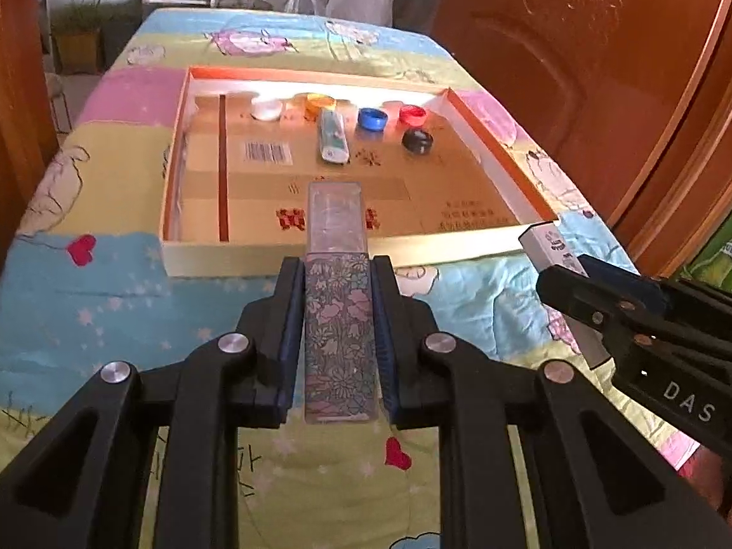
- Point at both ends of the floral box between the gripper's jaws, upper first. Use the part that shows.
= <336, 181> and <343, 423>
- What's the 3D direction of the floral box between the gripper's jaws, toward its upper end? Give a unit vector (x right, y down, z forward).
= x=-0.06, y=-0.90, z=0.43
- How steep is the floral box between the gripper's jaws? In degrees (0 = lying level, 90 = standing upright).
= 9°
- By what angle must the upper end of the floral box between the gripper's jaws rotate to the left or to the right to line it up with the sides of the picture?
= Turn it 2° right
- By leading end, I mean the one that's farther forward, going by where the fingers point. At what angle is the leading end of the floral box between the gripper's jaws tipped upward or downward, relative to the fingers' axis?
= 33° up
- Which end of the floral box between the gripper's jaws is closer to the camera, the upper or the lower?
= Lower
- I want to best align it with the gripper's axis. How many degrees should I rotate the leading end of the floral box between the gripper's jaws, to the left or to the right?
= Turn it 1° right
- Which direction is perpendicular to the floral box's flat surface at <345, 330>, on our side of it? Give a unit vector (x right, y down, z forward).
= x=0.13, y=-0.42, z=-0.90
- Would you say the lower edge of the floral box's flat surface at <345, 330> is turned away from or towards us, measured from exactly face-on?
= Towards
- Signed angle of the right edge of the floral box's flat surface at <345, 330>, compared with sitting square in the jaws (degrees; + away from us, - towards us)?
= 4
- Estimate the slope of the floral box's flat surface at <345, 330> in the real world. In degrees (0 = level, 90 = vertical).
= 13°
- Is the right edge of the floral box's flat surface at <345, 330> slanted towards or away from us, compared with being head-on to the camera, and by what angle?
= 5° away
